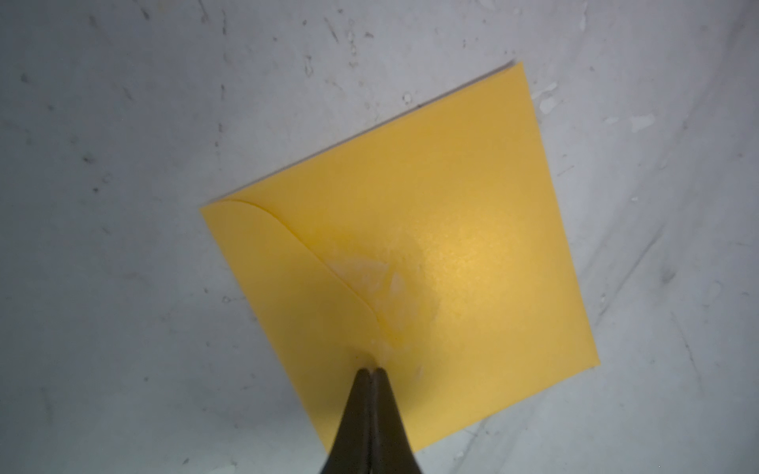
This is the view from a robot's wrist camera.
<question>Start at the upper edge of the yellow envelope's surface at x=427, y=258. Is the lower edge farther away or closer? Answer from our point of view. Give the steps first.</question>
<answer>Normal (right, down, forward): [0.11, 0.17, -0.98]
Result: farther away</answer>
